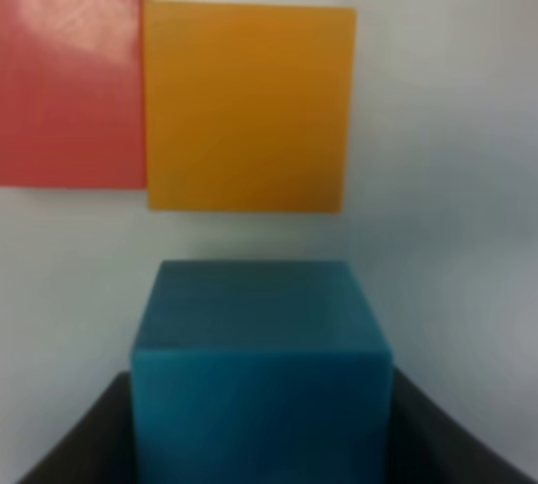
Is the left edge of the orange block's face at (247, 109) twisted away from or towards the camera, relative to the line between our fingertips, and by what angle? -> 3° towards the camera
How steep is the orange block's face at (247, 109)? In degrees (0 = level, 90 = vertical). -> 2°
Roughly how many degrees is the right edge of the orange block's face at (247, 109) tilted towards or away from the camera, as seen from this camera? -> 7° away from the camera
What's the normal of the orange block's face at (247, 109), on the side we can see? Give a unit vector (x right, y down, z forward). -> (0.15, 0.25, -0.96)
